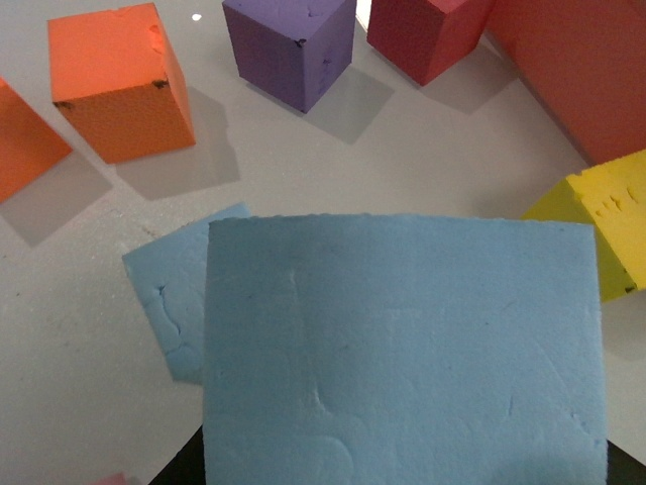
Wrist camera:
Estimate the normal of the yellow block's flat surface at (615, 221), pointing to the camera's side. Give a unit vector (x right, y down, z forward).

x=0.04, y=-0.36, z=-0.93

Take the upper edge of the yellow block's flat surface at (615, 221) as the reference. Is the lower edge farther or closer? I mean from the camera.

Closer.

